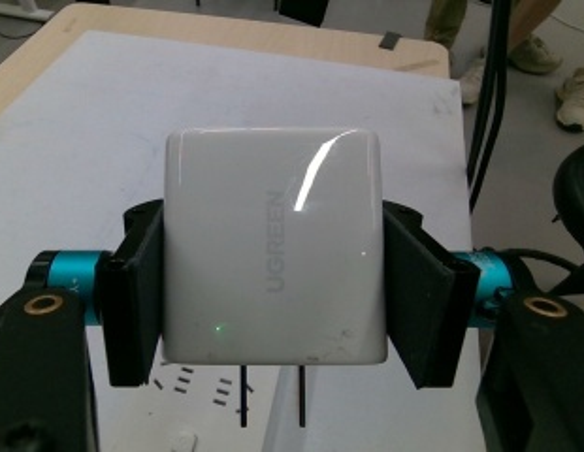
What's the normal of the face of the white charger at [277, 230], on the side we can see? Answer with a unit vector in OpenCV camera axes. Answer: x=0.10, y=0.01, z=-1.00
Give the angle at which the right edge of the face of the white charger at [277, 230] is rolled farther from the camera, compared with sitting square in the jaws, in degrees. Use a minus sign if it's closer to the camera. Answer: -3
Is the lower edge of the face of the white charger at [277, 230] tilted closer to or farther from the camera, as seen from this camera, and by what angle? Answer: farther from the camera by 1°
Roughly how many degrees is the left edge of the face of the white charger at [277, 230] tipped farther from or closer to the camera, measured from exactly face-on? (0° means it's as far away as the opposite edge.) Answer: closer to the camera by 4°
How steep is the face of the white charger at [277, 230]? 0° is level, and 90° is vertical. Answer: 37°
